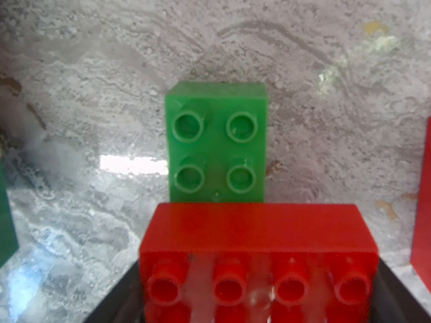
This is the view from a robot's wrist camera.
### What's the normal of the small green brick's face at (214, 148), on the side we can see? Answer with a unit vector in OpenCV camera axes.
(-0.08, 0.41, -0.91)

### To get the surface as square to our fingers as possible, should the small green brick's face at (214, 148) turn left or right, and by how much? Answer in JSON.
{"turn": "left", "degrees": 3}

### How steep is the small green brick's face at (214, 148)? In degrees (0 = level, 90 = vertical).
2°.

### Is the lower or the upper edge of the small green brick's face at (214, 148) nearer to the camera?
Upper.

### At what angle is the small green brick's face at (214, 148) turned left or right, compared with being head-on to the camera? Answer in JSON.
{"direction": "left", "degrees": 5}

